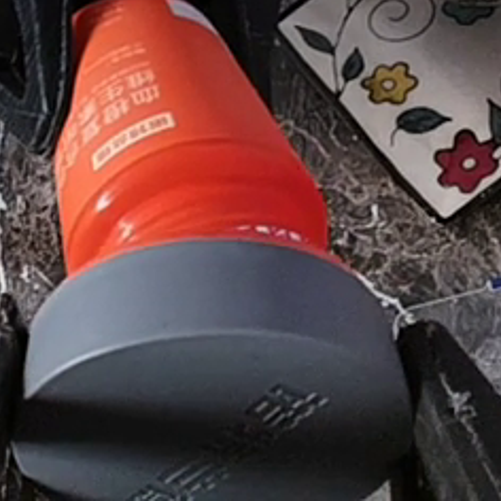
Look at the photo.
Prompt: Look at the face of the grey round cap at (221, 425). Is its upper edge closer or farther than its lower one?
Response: Closer

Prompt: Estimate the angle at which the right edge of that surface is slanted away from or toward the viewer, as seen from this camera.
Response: Away by 3°

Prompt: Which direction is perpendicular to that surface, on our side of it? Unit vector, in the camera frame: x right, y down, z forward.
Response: (0.07, 0.61, -0.79)

